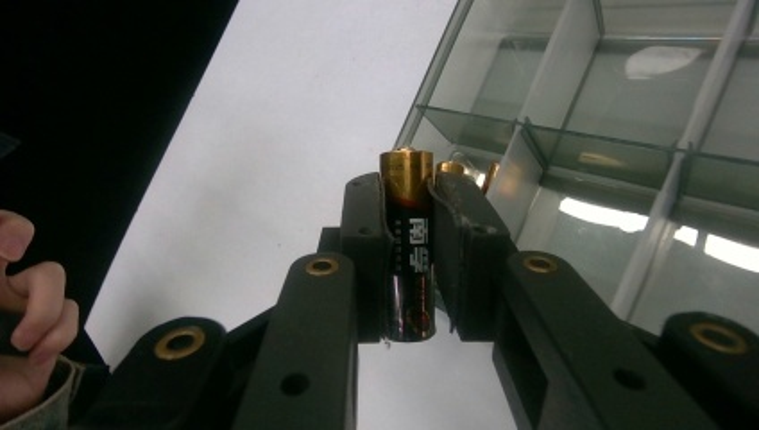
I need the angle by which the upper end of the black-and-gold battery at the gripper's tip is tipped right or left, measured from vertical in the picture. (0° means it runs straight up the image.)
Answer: 2° left.
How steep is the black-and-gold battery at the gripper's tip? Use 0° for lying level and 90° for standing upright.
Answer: 13°.
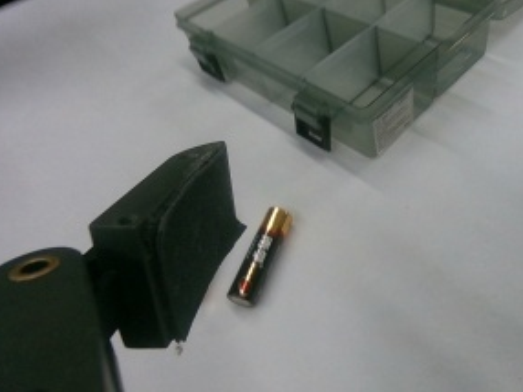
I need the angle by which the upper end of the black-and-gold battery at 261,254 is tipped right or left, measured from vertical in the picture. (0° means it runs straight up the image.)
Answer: 26° right.
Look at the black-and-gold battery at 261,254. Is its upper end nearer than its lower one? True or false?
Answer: False.
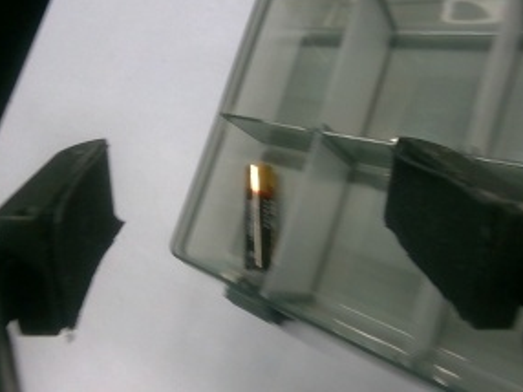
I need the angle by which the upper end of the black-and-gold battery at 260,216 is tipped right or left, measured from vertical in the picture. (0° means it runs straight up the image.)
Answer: 1° right.
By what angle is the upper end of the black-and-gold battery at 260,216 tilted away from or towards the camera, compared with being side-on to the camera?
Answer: 6° away.
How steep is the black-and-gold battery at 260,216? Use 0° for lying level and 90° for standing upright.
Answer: 4°.
